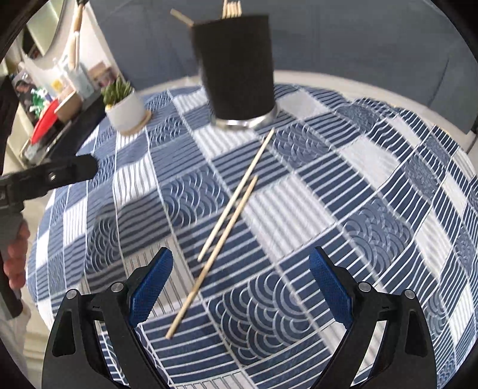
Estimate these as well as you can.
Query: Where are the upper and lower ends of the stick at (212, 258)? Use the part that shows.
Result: (257, 175) and (167, 338)
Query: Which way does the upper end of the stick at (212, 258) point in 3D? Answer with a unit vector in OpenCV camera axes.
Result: (0.45, -0.79, 0.41)
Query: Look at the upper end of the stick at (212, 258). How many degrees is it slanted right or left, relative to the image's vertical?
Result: 29 degrees right.
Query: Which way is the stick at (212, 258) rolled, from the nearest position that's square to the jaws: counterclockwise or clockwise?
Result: Clockwise.
